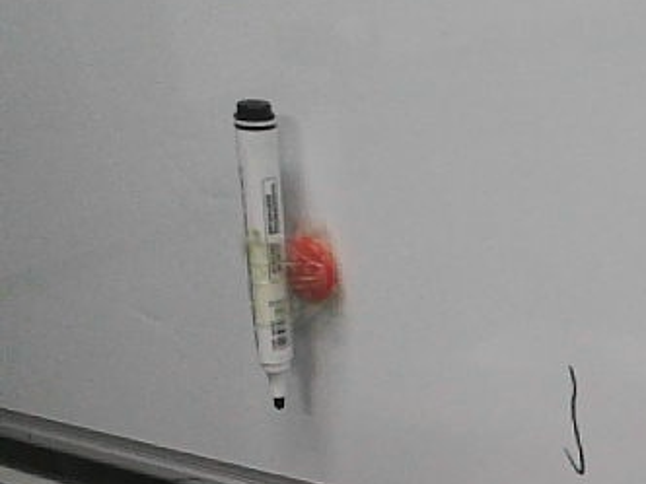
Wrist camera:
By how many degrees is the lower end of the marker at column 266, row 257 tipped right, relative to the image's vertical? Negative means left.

5

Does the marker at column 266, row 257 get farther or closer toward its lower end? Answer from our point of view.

Farther

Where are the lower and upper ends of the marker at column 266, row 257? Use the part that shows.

column 280, row 409 and column 251, row 100

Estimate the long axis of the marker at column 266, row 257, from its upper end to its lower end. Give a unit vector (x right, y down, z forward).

[0.04, 0.95, 0.31]

